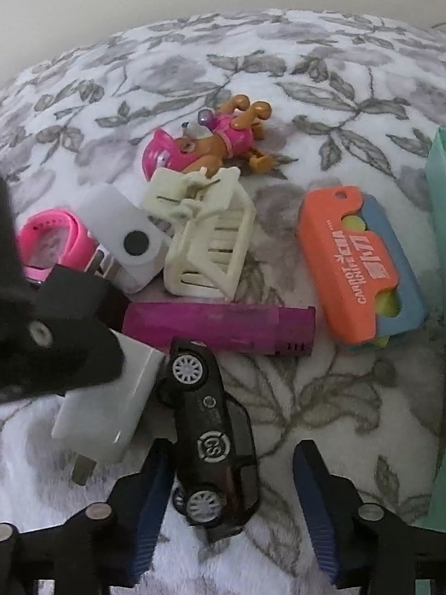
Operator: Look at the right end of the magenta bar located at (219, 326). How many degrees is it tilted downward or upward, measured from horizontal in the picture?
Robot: 4 degrees down
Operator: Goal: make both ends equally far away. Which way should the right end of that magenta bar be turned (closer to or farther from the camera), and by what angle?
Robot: Turn it 15 degrees farther from the camera
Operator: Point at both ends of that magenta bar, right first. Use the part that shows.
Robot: (315, 334) and (123, 320)
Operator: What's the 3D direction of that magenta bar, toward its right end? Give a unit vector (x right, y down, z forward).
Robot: x=0.97, y=0.05, z=-0.24
